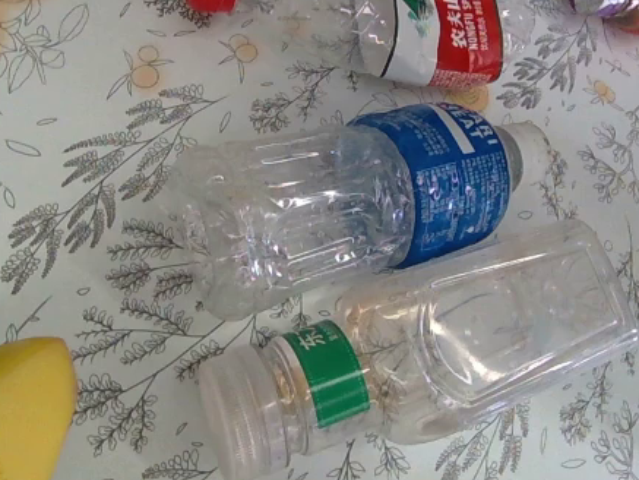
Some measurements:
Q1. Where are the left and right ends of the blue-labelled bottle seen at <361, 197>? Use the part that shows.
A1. <175, 249> and <548, 144>

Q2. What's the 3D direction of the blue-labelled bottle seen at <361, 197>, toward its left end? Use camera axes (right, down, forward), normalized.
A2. [-0.90, 0.27, -0.34]

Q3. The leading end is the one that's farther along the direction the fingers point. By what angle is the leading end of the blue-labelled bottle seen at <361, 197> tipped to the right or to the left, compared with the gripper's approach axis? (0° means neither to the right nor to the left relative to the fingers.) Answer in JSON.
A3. {"direction": "right", "degrees": 62}

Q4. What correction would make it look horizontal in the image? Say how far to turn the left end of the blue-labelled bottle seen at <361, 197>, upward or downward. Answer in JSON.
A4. {"turn": "up", "degrees": 16}

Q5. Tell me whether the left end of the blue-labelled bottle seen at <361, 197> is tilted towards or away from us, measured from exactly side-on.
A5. towards

